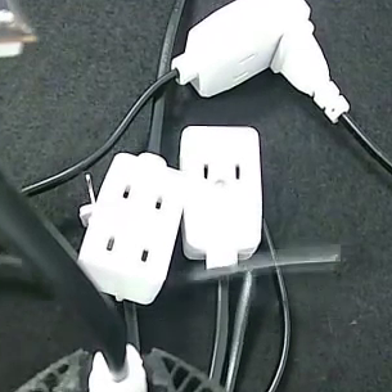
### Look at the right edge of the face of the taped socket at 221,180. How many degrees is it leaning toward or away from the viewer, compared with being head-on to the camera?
Away from the viewer by 4°

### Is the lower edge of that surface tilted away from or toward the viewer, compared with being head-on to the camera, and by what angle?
Toward the viewer by 28°

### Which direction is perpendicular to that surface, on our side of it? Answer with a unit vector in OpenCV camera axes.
x=0.03, y=-0.44, z=-0.90

